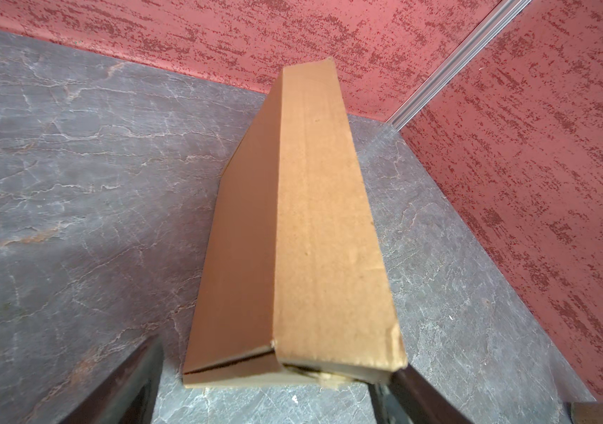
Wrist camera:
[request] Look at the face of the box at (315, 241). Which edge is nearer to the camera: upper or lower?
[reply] The lower edge
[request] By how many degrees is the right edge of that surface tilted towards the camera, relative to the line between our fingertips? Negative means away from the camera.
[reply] 8
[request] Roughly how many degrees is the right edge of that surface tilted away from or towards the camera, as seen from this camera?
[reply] 3° away from the camera
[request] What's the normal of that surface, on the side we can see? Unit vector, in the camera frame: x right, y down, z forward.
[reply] [0.00, -0.61, -0.79]
